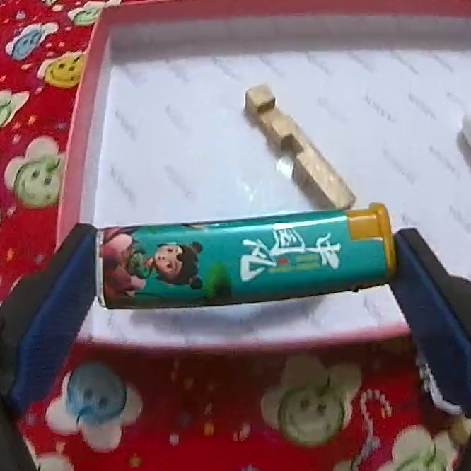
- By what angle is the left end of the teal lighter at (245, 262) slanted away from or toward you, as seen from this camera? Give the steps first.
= Ends: left (93, 271); right (395, 242)
Axis, right to left (right, down, forward): (-1.00, 0.09, -0.03)
Result: 3 deg toward me.
